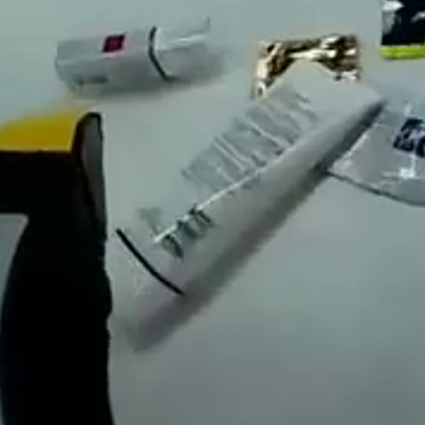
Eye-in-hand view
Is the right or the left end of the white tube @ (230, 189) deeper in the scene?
The right end

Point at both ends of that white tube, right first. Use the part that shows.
(350, 70) and (110, 299)

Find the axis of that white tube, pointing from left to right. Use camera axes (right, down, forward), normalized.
x=0.70, y=-0.70, z=0.12

